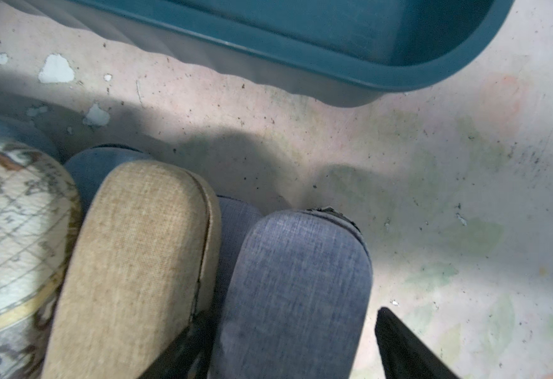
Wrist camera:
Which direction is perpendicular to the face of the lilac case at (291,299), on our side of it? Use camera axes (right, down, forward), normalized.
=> [-0.06, -0.06, -1.00]
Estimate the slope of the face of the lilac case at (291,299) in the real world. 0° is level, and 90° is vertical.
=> 7 degrees
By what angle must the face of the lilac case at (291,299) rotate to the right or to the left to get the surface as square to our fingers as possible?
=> 0 degrees
